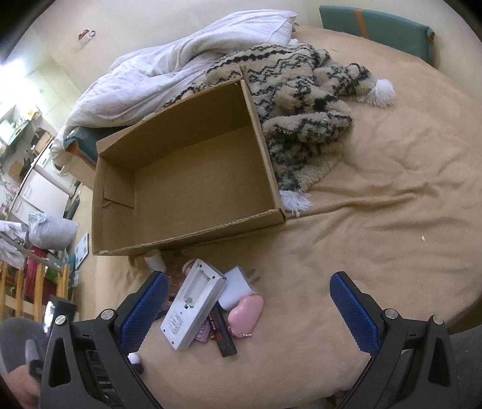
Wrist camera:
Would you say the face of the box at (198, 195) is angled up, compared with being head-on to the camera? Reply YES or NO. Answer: YES
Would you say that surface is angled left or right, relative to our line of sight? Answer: Left.
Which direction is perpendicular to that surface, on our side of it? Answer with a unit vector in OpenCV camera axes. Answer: (-0.30, -0.26, -0.92)
